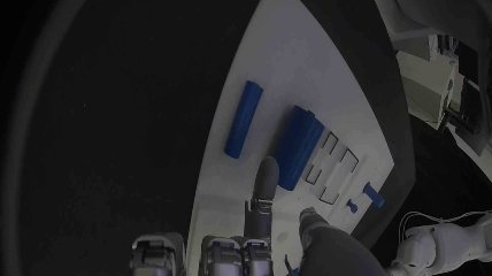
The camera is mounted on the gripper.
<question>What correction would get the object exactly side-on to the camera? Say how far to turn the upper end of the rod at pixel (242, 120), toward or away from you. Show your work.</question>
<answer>Ends: upper (256, 83); lower (230, 156)
Axis, lower to upper (right, down, forward): (0.39, -0.90, -0.18)
Result: Turn it 6 deg away from me</answer>
